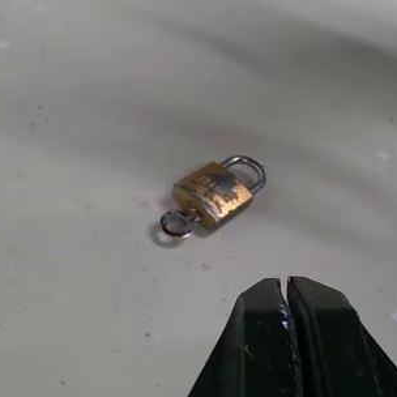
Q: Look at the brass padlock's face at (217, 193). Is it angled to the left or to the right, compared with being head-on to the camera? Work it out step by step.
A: Normal (right, down, forward): [0.21, -0.60, -0.77]
Result: To the right.
